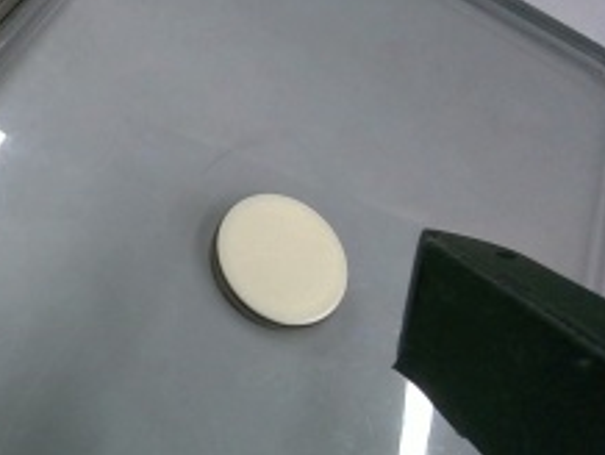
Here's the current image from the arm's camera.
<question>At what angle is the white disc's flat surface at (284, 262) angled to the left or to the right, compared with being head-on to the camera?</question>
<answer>32 deg to the right</answer>
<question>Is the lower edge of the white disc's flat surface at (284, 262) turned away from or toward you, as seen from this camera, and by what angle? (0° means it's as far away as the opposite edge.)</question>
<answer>24 deg toward me</answer>
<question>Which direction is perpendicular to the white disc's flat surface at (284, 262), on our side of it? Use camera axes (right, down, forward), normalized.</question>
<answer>x=0.51, y=-0.41, z=-0.76</answer>
